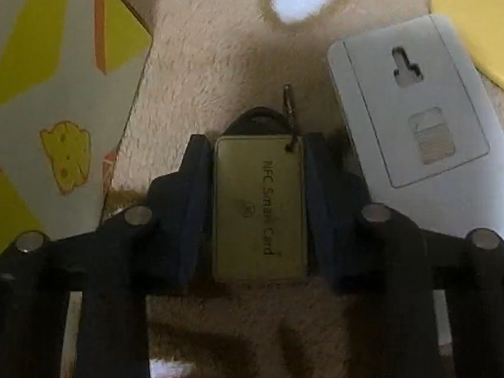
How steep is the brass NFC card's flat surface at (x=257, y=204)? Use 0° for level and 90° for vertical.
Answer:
10°.
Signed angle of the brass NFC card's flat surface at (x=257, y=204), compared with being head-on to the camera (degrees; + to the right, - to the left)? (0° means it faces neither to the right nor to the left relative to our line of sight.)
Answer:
-3
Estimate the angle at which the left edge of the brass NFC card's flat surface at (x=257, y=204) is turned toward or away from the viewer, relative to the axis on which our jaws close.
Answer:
Away by 3°.
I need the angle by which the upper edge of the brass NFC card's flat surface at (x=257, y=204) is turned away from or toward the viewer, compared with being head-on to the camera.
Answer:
Away by 4°.
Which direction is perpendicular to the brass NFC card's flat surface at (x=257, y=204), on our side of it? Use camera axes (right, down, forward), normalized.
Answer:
x=-0.06, y=-0.11, z=-0.99
